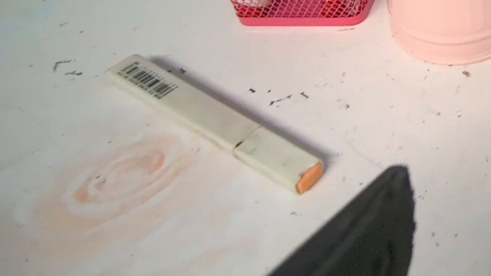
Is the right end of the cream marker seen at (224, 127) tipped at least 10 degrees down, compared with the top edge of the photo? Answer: yep
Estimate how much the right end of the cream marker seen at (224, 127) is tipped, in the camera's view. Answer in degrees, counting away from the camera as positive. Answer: -45
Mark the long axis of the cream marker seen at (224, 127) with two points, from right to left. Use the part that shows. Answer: (316, 182) and (116, 63)
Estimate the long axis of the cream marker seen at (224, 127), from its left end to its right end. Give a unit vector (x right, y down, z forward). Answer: (0.60, 0.46, -0.66)
